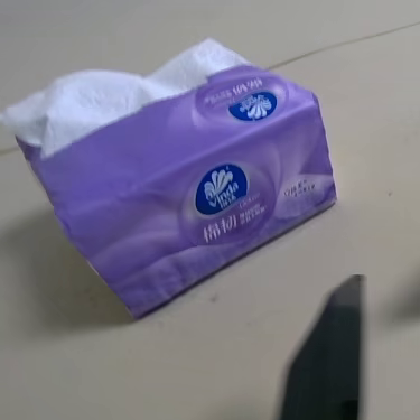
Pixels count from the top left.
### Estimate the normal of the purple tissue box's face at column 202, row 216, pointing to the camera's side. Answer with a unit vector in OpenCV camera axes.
(0.42, 0.40, -0.82)

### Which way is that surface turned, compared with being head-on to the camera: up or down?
Down

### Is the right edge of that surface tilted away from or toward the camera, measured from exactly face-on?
Away from the camera

